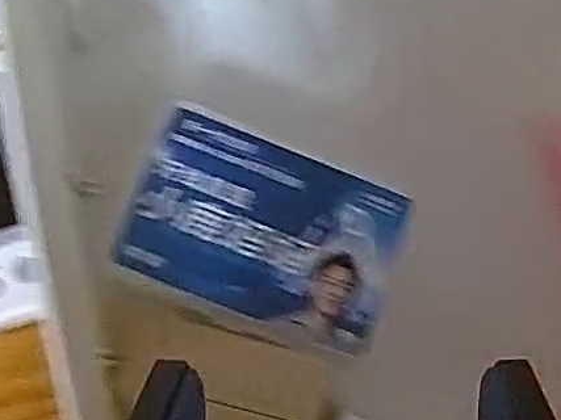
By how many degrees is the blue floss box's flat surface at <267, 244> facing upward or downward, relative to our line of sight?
10 deg upward.
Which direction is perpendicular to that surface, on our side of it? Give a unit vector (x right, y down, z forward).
(0.14, -0.21, -0.97)
